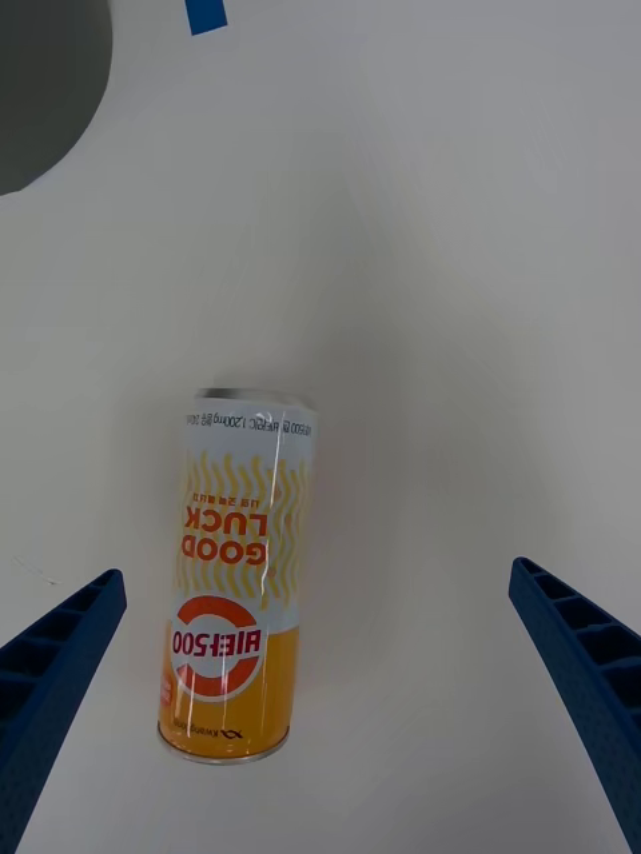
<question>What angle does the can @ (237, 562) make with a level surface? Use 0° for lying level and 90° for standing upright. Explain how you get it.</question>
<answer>Ends: upper (252, 390); lower (220, 762)
Axis, lower to upper (right, down, forward): (0.08, -0.99, 0.06)
Up: (-0.10, -0.08, -0.99)
Result: 1 deg</answer>
